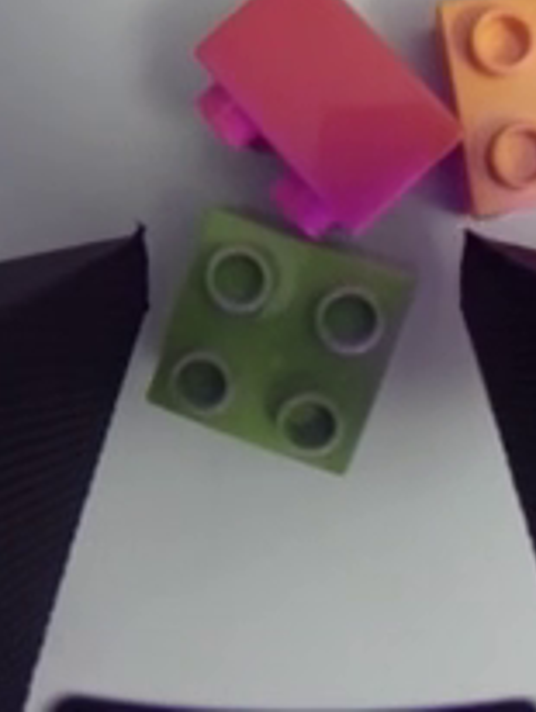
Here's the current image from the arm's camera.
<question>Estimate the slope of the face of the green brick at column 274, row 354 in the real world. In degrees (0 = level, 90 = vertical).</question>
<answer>1 degree</answer>
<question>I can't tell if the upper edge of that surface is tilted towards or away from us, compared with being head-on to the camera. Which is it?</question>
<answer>towards us</answer>
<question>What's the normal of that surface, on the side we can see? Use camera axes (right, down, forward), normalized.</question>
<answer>x=-0.16, y=0.22, z=-0.96</answer>
